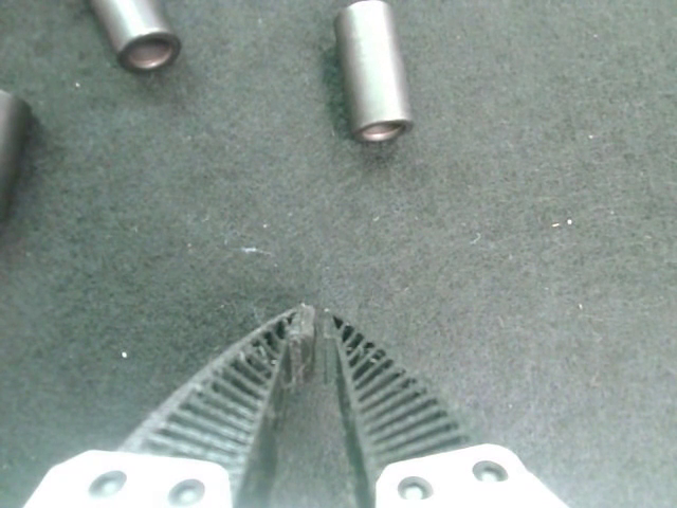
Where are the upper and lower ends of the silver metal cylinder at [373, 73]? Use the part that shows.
[360, 0] and [385, 139]
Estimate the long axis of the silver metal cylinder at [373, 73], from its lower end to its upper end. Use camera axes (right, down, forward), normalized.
x=-0.17, y=-0.98, z=0.06
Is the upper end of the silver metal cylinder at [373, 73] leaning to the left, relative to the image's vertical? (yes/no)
yes
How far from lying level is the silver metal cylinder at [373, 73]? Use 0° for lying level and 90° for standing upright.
2 deg
